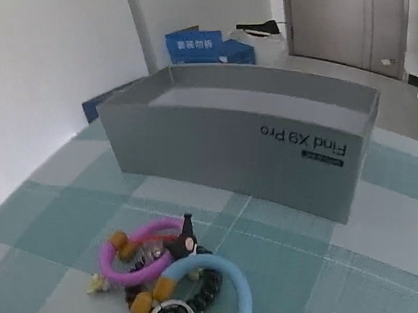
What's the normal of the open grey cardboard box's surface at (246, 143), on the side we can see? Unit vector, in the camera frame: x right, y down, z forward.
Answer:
x=-0.48, y=0.51, z=-0.71
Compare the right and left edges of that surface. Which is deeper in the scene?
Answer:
left
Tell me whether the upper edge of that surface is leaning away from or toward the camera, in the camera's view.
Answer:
toward
